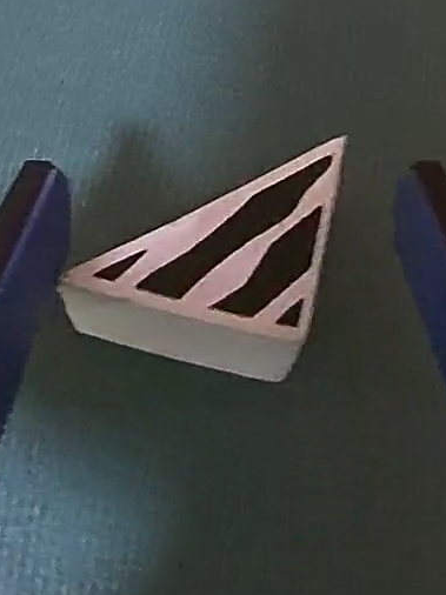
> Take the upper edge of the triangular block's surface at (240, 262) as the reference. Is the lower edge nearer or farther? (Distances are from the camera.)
nearer
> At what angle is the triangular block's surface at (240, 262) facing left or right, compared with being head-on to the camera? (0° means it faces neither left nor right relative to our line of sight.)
1 deg right
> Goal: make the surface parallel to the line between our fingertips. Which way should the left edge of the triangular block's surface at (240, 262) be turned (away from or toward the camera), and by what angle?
0 deg
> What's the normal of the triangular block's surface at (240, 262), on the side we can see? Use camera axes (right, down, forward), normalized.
(0.00, -0.33, -0.94)
